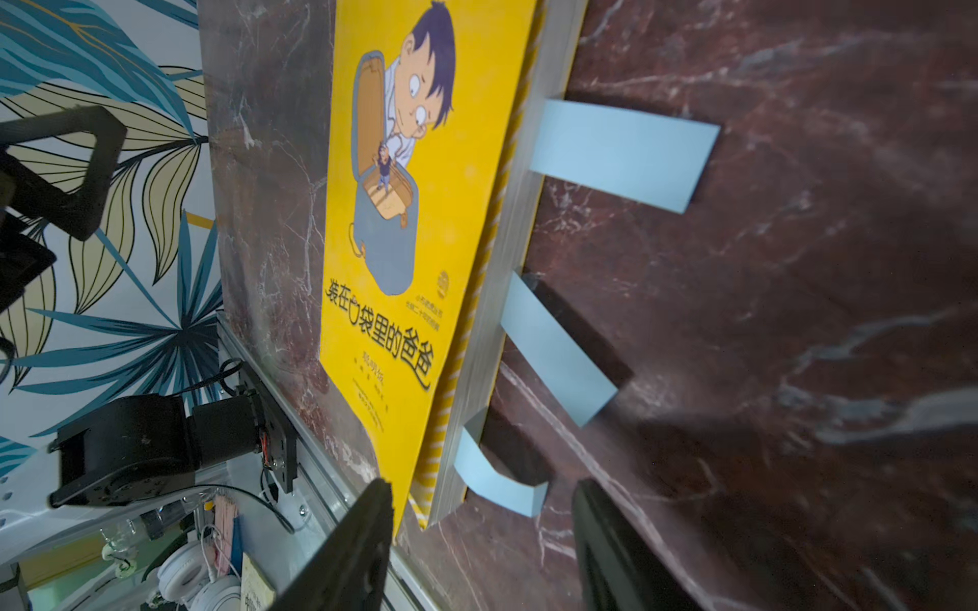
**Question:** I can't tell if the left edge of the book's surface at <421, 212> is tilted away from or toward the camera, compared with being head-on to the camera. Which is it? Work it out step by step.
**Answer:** Normal (right, down, forward): (-0.72, 0.09, -0.69)
Result: away from the camera

